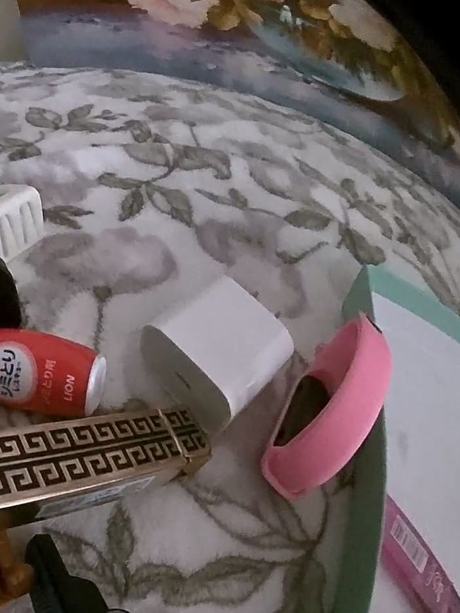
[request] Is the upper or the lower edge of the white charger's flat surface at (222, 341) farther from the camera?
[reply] The upper edge
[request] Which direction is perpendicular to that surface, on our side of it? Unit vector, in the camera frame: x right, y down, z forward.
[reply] [0.30, -0.63, -0.71]
